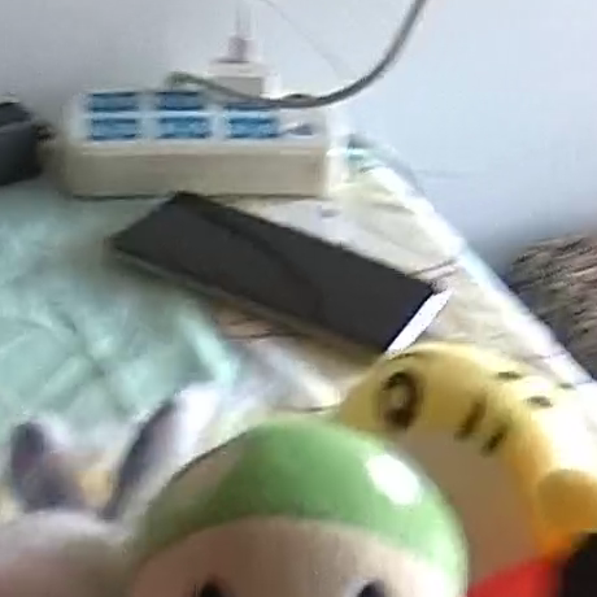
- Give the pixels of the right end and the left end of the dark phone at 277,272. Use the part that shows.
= 433,334 and 119,215
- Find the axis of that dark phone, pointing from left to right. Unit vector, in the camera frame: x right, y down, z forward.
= (0.89, 0.35, -0.31)
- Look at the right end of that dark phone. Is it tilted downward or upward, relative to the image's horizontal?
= down
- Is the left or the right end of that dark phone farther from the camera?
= left
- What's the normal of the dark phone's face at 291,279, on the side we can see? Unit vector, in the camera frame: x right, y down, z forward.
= (0.12, -0.81, -0.58)
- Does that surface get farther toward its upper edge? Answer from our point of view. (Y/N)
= Y
